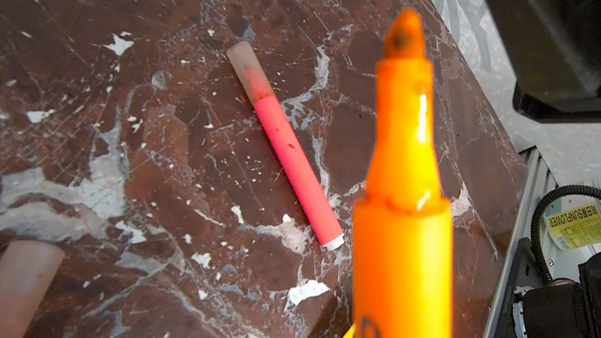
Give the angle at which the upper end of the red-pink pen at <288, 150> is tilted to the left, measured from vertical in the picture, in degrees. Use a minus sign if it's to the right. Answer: 26
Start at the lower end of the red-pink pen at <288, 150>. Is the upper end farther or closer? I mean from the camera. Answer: farther
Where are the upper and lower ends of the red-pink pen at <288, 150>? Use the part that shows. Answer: <236, 44> and <337, 248>
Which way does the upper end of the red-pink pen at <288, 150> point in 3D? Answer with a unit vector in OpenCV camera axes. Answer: [-0.46, -0.89, 0.08]
